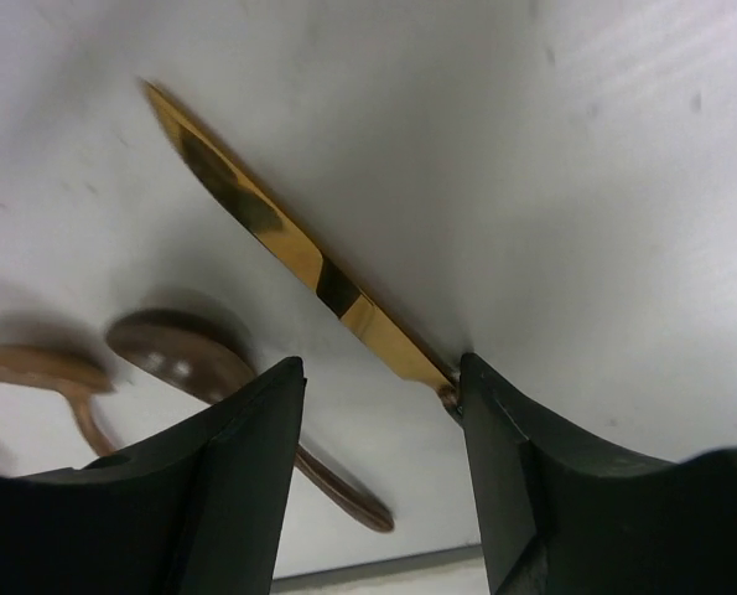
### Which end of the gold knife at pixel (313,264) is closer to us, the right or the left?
Left.

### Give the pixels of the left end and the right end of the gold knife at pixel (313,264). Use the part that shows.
(134,92) and (468,412)

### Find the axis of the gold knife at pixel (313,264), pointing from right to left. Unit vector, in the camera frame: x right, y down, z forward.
x=-0.63, y=-0.62, z=-0.46

